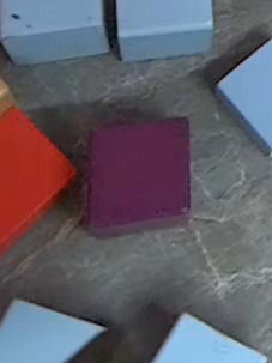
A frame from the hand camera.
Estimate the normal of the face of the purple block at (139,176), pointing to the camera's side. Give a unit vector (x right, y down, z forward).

[-0.04, -0.18, -0.98]

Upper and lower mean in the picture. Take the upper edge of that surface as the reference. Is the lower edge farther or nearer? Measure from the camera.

Nearer

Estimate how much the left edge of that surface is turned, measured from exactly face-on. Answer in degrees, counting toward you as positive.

-2

